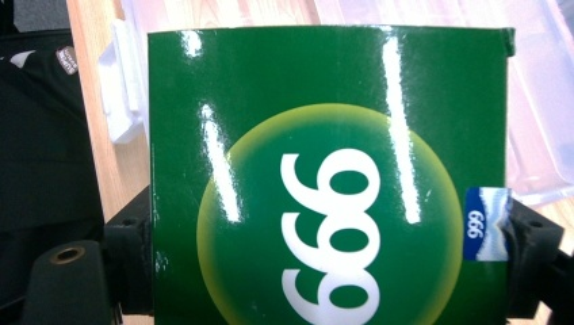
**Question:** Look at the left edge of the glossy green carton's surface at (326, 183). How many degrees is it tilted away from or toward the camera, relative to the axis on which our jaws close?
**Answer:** 0°

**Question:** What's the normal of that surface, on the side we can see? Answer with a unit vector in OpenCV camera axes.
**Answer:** [0.00, 0.03, -1.00]

